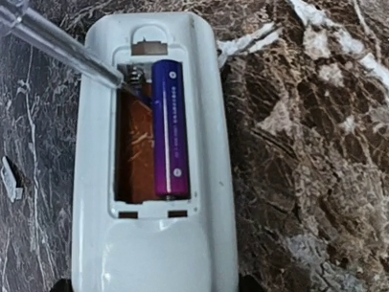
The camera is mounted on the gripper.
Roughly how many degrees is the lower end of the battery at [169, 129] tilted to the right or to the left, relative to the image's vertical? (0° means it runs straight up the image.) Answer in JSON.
{"direction": "right", "degrees": 2}

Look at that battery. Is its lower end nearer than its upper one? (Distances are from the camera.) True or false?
True

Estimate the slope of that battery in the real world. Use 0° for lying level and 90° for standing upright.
11°

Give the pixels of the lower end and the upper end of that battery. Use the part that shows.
[171, 199] and [166, 59]

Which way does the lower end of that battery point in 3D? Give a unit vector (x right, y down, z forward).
x=0.06, y=0.96, z=-0.28

